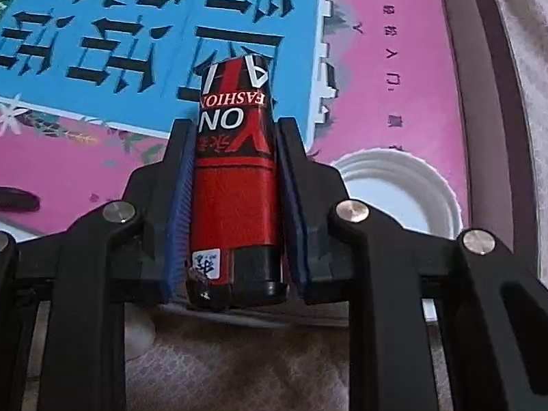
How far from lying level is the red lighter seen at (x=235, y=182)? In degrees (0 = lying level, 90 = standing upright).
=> 5 degrees
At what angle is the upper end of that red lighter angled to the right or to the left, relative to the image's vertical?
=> 1 degree right
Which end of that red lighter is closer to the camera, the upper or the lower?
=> Lower
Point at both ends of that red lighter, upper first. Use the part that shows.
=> (x=236, y=54) and (x=234, y=309)
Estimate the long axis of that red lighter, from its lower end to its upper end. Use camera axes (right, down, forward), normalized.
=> x=-0.04, y=-0.94, z=0.33
